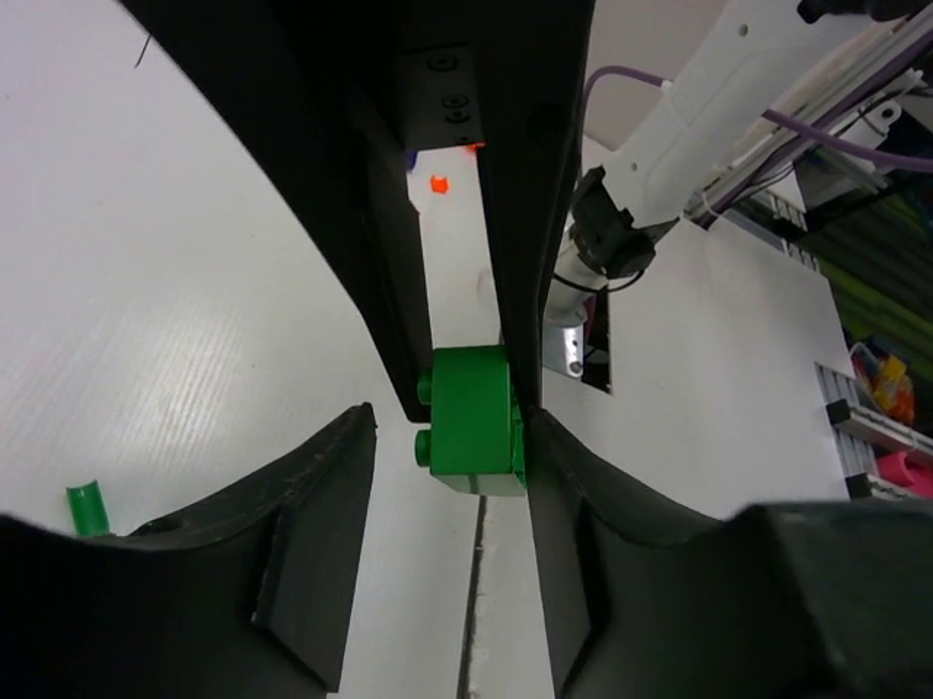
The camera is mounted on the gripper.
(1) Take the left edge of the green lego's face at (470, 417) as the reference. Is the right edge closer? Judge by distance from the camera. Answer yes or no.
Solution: yes
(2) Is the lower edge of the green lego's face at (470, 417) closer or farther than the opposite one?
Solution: closer
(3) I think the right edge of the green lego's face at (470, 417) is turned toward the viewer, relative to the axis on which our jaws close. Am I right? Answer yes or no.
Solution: yes
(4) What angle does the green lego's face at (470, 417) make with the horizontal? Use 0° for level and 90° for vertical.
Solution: 42°
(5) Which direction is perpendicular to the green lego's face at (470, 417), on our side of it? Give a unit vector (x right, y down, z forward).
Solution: x=-0.22, y=-0.31, z=-0.93
